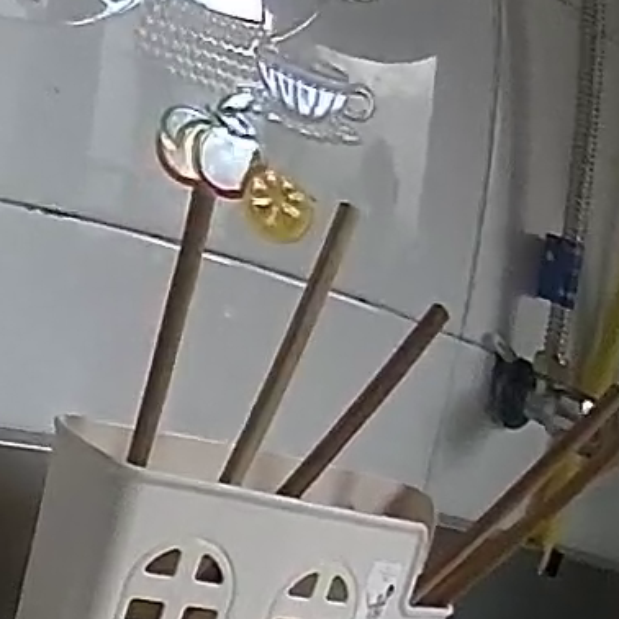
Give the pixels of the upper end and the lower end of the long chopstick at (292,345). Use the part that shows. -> (350,203) and (227,486)
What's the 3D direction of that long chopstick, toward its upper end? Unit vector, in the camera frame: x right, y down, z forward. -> [0.44, -0.90, 0.08]
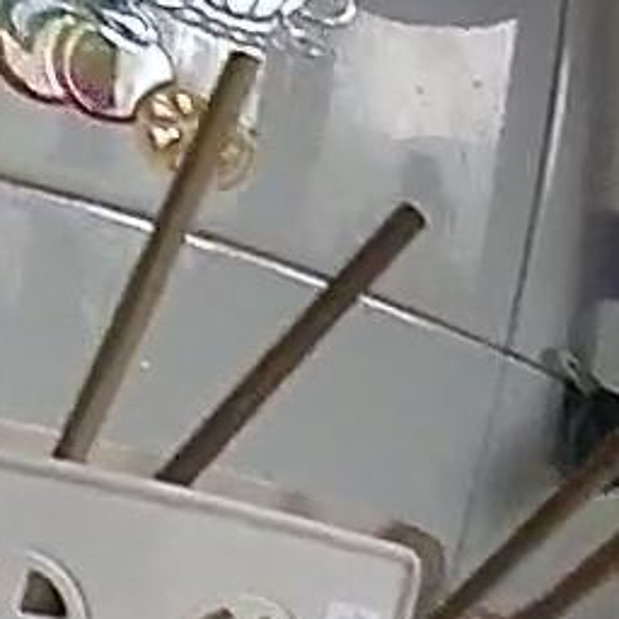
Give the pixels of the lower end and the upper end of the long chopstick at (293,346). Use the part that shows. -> (167,487) and (418,209)
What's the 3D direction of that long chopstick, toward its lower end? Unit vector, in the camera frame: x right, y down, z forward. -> [-0.65, 0.74, -0.19]
